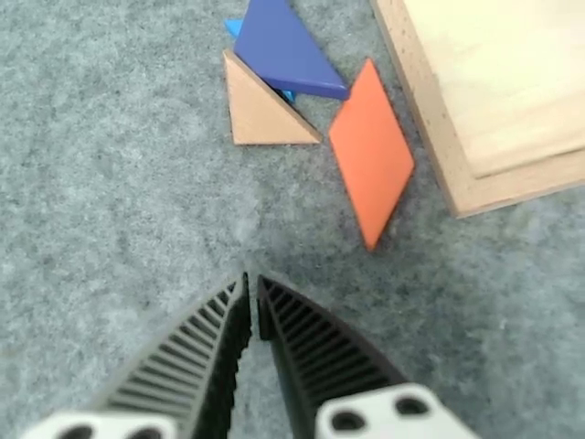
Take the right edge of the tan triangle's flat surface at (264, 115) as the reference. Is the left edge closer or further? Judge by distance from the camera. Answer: further
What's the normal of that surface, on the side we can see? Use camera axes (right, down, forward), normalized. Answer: (-0.09, 0.18, -0.98)
